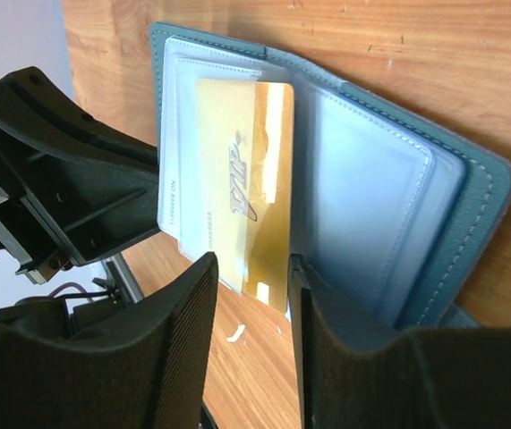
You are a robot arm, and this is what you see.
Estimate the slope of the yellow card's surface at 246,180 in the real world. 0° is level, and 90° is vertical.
13 degrees
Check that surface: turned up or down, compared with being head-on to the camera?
down
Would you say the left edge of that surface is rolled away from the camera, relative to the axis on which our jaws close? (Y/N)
Y
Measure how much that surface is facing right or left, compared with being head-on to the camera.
left by 47 degrees
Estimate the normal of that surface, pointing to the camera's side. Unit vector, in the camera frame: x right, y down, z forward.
[-0.71, 0.21, -0.67]
